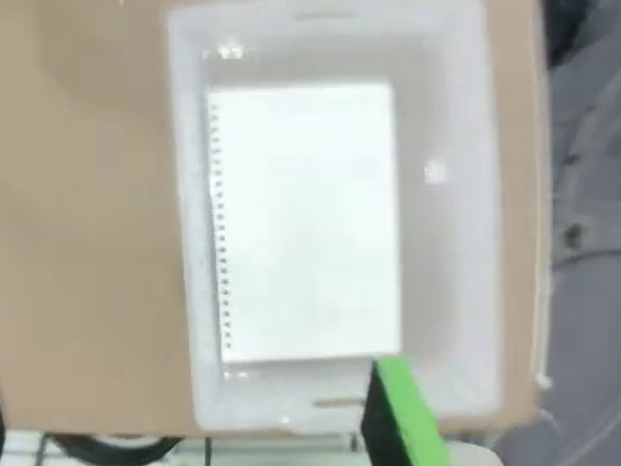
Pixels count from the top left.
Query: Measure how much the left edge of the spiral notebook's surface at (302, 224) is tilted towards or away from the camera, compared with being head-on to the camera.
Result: Towards by 3°.
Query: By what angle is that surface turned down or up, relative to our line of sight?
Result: Down by 4°.
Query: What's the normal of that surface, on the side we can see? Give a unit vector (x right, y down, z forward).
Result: x=0.07, y=0.09, z=-0.99
